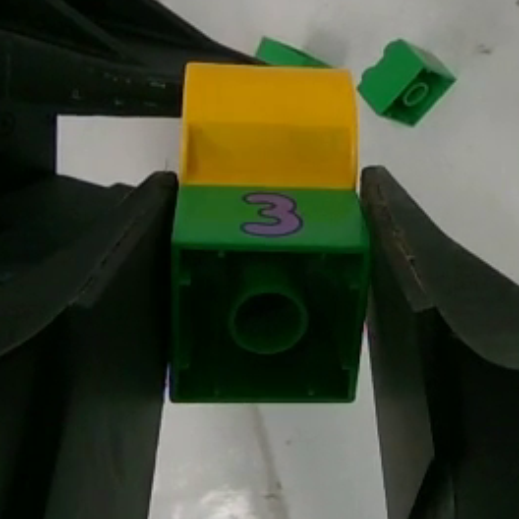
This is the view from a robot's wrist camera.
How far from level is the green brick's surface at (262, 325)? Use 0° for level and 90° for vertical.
48°
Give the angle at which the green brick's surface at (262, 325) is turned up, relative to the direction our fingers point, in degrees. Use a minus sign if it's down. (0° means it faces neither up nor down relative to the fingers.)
37
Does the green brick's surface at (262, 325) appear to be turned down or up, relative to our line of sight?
down
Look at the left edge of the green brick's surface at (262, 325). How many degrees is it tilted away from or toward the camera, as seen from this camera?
1° toward the camera
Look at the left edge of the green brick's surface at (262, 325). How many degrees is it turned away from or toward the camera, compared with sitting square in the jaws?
3° toward the camera
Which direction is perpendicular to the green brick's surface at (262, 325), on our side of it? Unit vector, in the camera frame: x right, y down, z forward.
[0.01, 0.44, -0.90]
